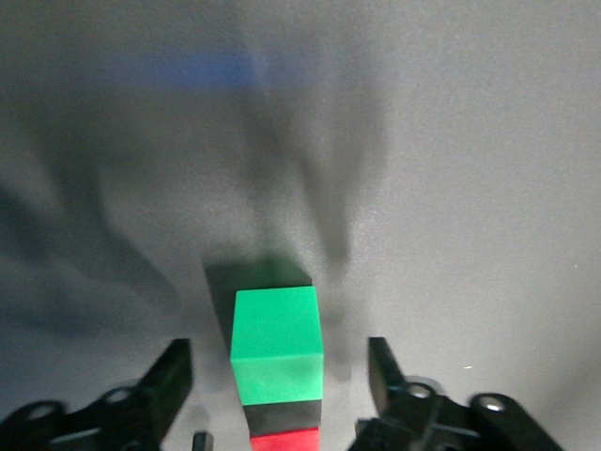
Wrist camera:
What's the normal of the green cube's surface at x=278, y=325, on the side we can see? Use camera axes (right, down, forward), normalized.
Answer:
(0.00, -0.82, -0.57)
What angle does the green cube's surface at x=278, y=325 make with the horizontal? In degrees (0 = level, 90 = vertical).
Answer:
87 deg
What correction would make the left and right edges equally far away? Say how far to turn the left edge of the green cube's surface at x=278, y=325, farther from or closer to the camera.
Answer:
turn it 3 deg closer to the camera
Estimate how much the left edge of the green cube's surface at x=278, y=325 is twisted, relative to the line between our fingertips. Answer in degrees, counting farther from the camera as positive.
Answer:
-1
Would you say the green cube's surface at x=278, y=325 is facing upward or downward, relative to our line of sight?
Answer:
upward
